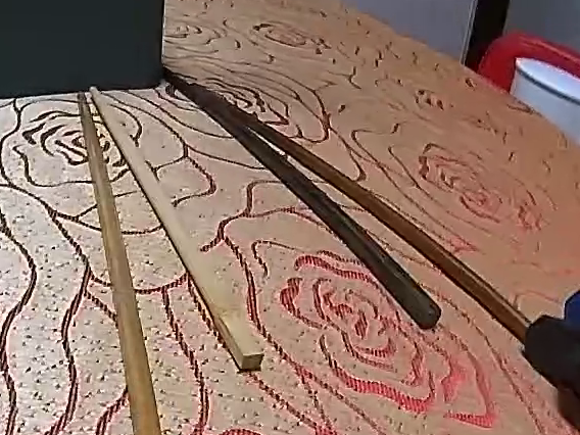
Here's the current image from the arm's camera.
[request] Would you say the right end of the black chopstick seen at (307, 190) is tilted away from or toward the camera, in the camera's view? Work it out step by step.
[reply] Ends: right (434, 326); left (167, 65)
Axis, left to right (right, down, forward): x=0.49, y=0.53, z=-0.69
Result: toward
